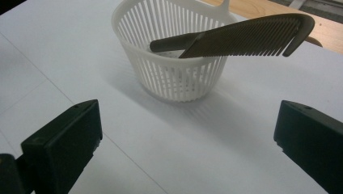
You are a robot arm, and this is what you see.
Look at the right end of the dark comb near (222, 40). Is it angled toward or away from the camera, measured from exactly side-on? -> Toward
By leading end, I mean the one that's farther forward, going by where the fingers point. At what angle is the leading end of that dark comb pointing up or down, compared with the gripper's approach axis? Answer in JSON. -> {"direction": "down", "degrees": 5}
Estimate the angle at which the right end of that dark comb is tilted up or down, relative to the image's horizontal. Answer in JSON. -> {"direction": "up", "degrees": 5}
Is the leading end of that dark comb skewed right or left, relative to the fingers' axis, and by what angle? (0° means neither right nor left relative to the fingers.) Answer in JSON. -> {"direction": "left", "degrees": 32}
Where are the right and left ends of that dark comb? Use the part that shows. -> (313, 31) and (150, 47)
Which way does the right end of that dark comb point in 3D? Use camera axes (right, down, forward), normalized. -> x=0.54, y=0.19, z=-0.82
